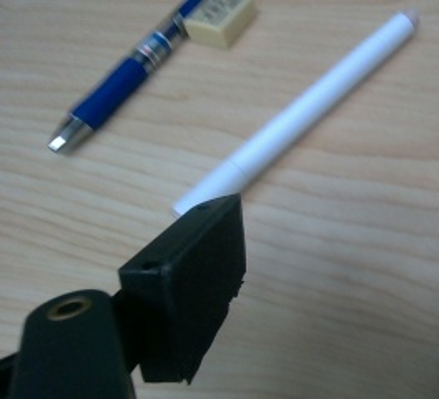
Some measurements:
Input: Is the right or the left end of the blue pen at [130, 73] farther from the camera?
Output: Right.
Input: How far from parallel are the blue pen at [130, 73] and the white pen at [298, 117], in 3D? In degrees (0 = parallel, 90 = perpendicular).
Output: 17°.
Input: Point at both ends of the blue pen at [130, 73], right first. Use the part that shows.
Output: [202, 2] and [52, 149]
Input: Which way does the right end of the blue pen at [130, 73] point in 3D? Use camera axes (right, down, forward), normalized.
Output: [0.51, -0.81, 0.30]
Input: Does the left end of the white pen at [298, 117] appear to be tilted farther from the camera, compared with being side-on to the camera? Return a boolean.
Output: False
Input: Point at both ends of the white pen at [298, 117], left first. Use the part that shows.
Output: [182, 218] and [417, 14]
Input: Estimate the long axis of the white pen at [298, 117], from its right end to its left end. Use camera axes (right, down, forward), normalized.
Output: [-0.72, 0.68, -0.13]
